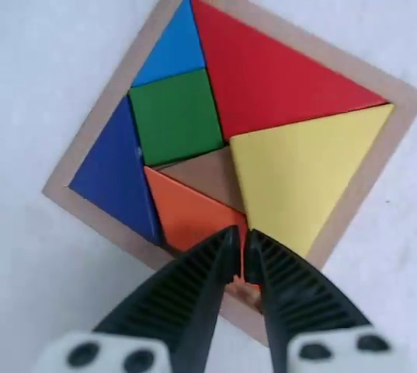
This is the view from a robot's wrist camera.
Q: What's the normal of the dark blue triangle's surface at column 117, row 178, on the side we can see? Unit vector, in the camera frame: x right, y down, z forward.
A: (-0.27, -0.02, -0.96)
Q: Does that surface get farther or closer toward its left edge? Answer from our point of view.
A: farther
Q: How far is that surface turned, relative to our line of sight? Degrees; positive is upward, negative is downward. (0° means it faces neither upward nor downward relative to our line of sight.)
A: 3
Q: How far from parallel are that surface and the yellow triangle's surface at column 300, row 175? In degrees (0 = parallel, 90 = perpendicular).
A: 5 degrees
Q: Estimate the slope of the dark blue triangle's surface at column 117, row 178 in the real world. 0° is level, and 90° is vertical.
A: 3 degrees
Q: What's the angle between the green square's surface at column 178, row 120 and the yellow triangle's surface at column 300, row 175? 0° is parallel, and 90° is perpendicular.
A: 3 degrees
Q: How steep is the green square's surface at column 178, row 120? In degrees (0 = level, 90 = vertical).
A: 1 degree
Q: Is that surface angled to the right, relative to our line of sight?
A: no
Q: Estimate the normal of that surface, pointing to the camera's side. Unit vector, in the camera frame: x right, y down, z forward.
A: (-0.23, -0.04, -0.97)
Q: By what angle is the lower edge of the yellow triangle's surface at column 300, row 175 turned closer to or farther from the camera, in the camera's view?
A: 4 degrees closer
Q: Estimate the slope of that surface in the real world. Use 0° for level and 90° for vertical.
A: 2 degrees
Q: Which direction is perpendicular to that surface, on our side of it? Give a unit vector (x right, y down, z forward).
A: (-0.18, -0.04, -0.98)
